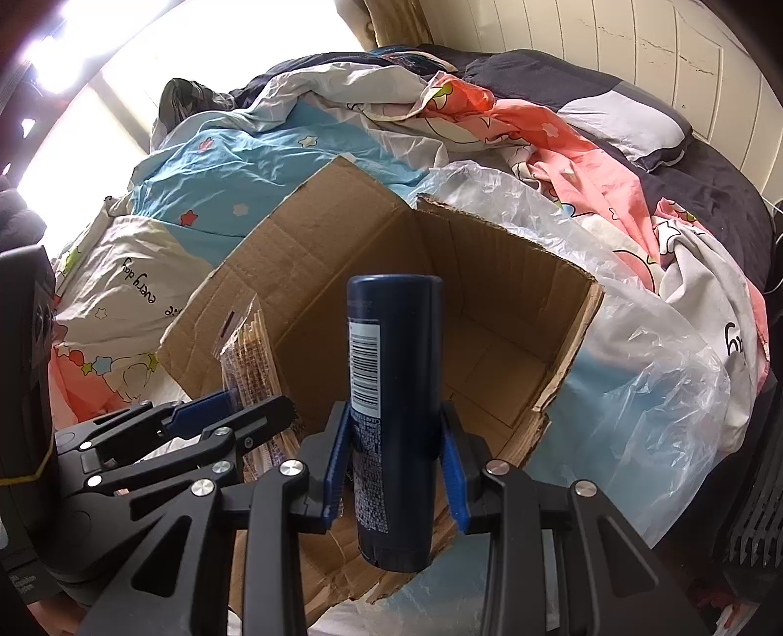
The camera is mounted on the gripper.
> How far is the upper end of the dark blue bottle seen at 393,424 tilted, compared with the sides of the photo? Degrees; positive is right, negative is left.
0
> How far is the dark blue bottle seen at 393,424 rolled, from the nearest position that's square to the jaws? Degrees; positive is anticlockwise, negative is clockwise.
0
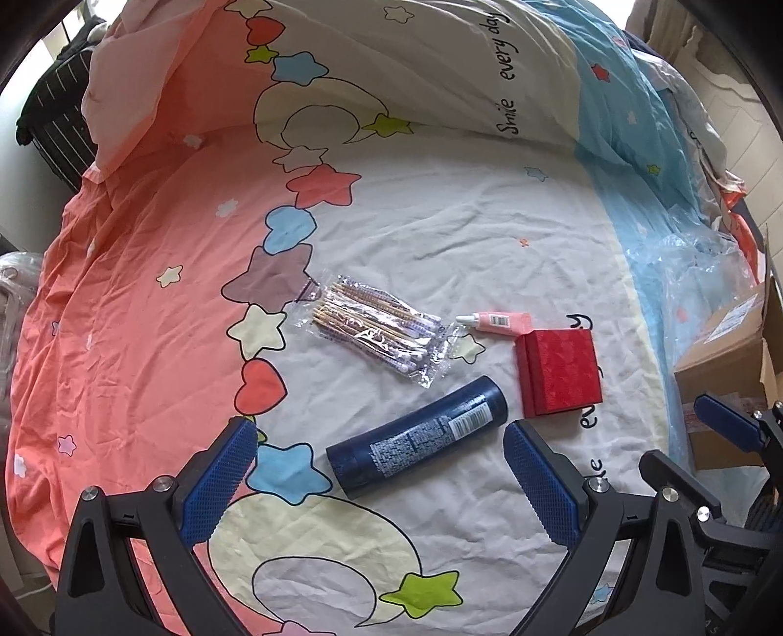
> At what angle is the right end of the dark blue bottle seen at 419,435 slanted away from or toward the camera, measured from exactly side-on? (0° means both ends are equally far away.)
8° away from the camera
